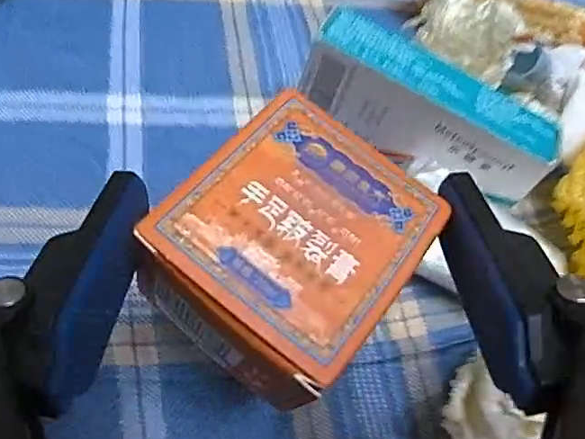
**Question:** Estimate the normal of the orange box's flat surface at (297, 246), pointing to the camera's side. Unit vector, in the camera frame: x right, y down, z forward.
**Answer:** [0.23, -0.38, -0.90]

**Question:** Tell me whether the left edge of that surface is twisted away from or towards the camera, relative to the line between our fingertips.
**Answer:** towards

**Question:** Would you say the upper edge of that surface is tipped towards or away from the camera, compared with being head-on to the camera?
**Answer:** away

